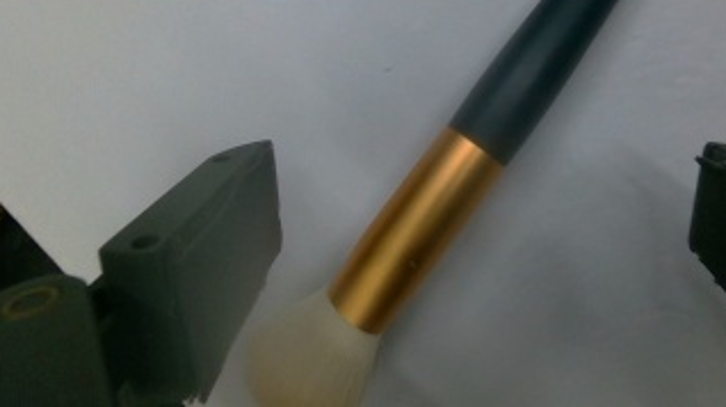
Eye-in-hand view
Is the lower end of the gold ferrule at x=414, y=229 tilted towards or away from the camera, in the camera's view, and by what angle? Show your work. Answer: Ends: lower x=347, y=318; upper x=477, y=146
Axis, upper to lower (right, down, forward): (-0.60, 0.79, 0.14)
Result: Away from the camera by 7°
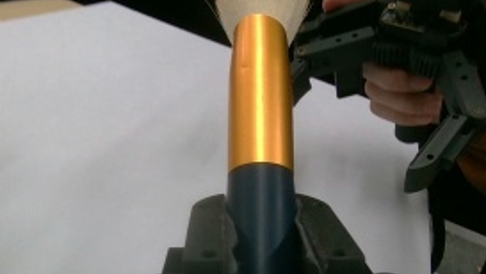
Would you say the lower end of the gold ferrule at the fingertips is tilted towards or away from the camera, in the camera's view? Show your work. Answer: Ends: lower x=261, y=169; upper x=261, y=14
Axis, upper to lower (right, down, forward): (-0.01, 0.87, -0.49)
Result: Towards the camera
